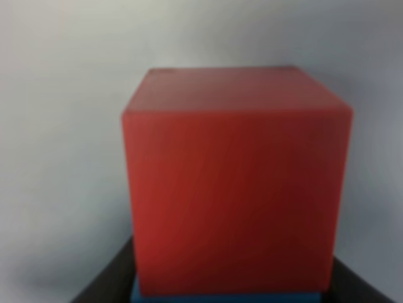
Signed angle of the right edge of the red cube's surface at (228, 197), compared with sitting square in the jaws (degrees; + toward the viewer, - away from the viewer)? -1
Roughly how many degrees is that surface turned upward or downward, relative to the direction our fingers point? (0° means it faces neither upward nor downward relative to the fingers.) 2° down.
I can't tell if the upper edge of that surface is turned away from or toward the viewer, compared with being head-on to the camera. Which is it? Toward.
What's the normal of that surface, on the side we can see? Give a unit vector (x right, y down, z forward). x=0.02, y=0.42, z=-0.91
